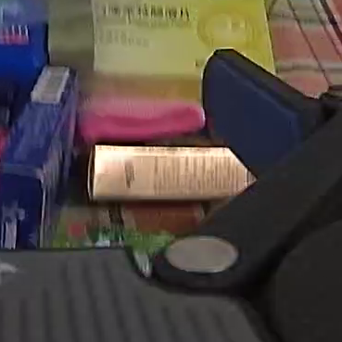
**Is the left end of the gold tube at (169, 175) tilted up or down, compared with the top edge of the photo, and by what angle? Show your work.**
Ends: left (86, 175); right (252, 172)
Result: down by 1°

